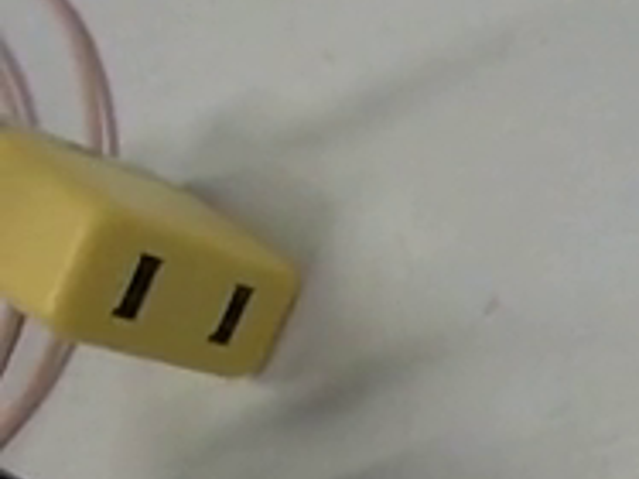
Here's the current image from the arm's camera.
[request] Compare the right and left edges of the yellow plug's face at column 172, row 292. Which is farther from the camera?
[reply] The right edge.
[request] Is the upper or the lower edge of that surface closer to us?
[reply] The upper edge.
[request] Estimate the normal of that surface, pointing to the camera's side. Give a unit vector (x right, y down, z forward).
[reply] (0.53, 0.33, -0.78)
